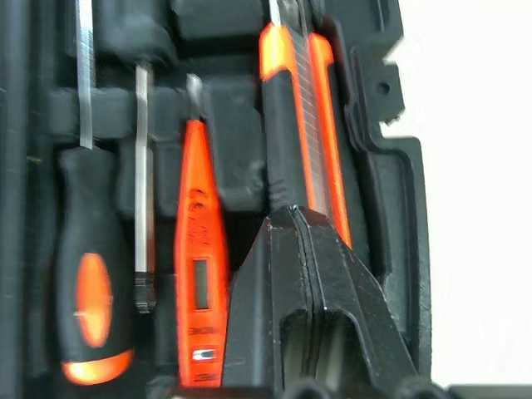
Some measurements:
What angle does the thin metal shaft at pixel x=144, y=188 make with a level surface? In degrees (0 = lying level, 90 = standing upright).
5 degrees
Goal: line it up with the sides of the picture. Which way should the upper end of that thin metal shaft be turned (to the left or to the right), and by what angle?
Turn it right by 1 degree
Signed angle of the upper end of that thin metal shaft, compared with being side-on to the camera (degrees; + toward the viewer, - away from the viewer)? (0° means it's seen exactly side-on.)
-8
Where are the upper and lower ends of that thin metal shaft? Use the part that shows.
x=143, y=62 and x=146, y=311
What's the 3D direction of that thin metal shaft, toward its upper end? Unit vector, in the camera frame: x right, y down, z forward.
(-0.04, -1.00, 0.08)
